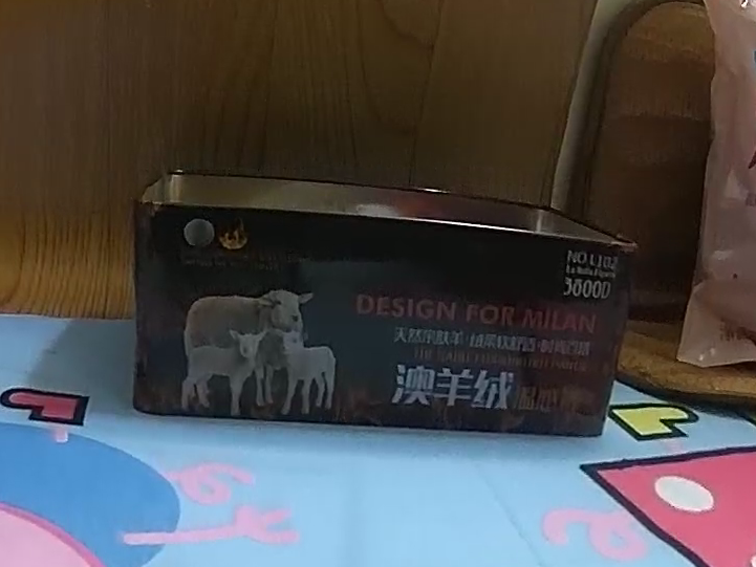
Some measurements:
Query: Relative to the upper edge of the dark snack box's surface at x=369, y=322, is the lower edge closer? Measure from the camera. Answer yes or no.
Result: No.
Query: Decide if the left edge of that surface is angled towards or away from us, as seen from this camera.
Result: Towards us.
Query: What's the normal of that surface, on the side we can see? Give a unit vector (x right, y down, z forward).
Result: x=0.17, y=0.23, z=-0.96
